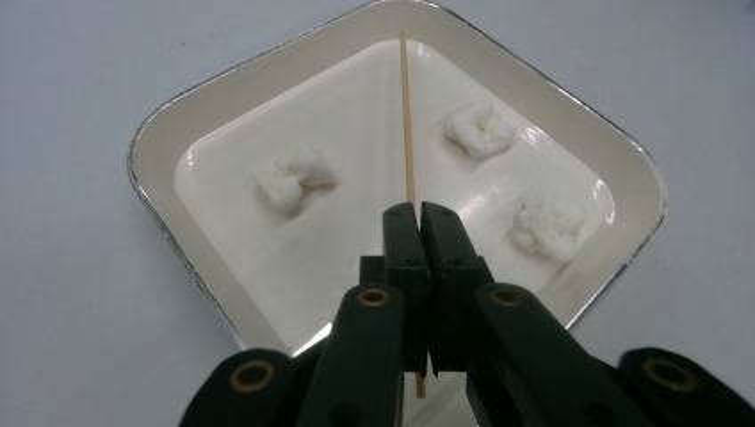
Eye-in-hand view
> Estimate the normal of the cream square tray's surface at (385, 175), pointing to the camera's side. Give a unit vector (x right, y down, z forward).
[0.03, -0.47, -0.88]
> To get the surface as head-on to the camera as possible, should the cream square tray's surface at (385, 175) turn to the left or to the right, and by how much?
Turn it left by 4 deg.
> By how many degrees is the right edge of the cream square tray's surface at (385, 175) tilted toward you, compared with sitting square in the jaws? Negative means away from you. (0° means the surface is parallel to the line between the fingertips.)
-2
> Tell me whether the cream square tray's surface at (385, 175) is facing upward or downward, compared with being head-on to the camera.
Up.
